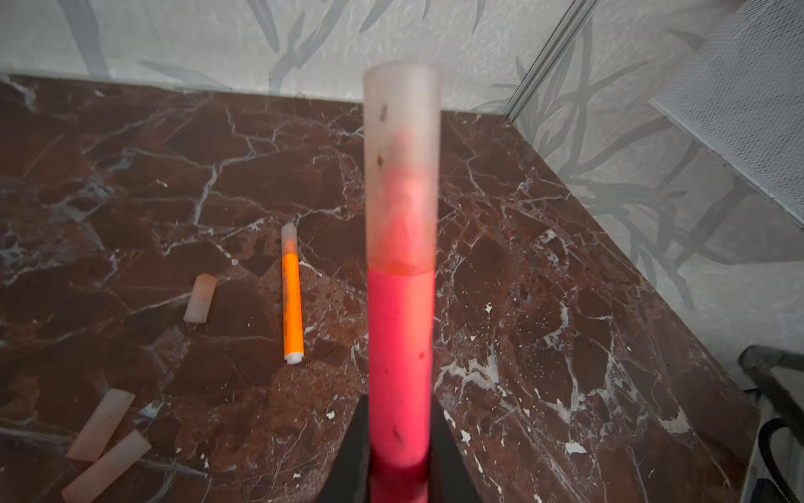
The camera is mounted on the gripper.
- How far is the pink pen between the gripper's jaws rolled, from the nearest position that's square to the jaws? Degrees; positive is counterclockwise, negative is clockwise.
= 0
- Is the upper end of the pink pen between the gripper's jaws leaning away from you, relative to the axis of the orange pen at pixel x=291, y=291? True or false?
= False
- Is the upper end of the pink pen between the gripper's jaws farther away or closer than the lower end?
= Closer
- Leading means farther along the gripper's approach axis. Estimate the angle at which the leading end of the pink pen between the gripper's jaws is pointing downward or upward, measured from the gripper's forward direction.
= 75° upward
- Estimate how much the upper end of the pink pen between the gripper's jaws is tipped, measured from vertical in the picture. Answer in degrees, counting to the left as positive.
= 0
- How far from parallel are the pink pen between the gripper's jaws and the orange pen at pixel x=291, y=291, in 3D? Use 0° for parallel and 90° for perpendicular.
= 45°
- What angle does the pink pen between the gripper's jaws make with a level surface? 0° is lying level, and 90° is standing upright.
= 44°
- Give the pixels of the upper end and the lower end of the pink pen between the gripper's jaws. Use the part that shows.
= x=399, y=62 and x=400, y=501
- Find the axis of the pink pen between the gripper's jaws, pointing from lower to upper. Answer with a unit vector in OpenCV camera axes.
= x=0.00, y=-0.98, z=-0.20
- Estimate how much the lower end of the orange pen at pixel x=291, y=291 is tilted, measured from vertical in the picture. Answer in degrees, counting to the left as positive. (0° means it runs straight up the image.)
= -2
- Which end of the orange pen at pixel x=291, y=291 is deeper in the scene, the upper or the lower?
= The upper end
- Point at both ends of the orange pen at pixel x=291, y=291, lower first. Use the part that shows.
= x=294, y=364 and x=288, y=223
